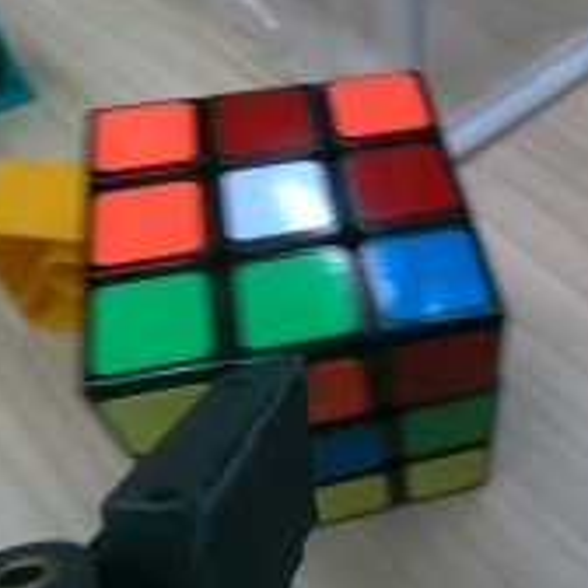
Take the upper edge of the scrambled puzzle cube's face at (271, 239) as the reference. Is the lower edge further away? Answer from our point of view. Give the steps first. Normal (right, down, forward): (-0.14, -0.55, -0.82)
Result: No.
